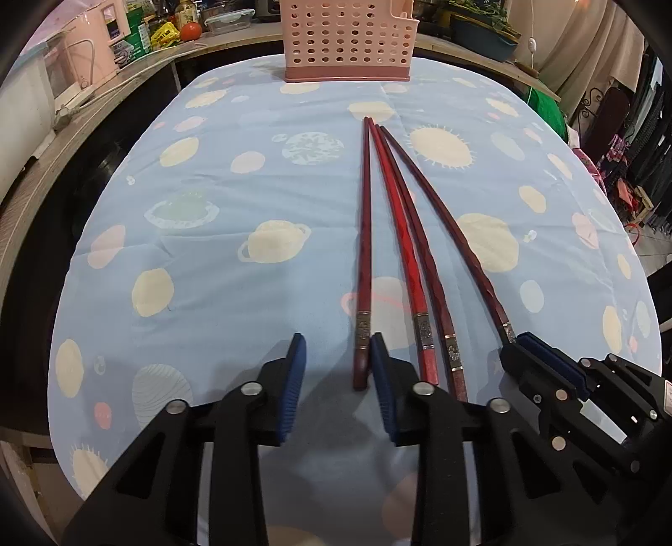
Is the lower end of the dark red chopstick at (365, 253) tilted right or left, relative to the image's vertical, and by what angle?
1 degree left.
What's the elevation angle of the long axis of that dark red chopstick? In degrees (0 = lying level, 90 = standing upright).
0 degrees.
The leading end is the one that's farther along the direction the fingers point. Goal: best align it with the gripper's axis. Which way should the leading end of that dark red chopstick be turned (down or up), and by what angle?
Turn it 47 degrees down.
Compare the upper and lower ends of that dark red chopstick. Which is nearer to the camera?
Lower.
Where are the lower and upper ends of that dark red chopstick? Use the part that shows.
(360, 390) and (365, 117)
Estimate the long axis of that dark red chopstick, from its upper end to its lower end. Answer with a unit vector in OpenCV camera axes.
[-0.07, 0.89, -0.46]
